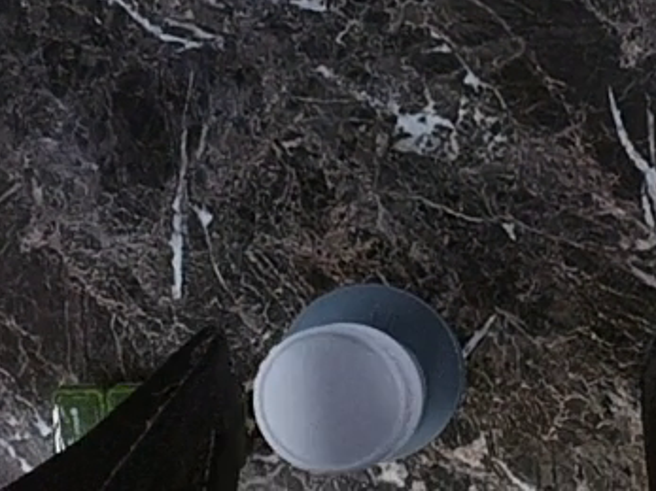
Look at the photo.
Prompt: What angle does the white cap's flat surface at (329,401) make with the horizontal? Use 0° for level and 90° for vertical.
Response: 5 degrees

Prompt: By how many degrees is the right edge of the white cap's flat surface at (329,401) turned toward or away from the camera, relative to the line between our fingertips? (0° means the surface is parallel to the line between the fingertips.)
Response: toward the camera by 3 degrees

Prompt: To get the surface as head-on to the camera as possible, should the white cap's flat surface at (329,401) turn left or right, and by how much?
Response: turn it right by 13 degrees

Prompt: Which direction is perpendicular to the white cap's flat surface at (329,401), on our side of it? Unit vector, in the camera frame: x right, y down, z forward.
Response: x=-0.22, y=-0.09, z=-0.97

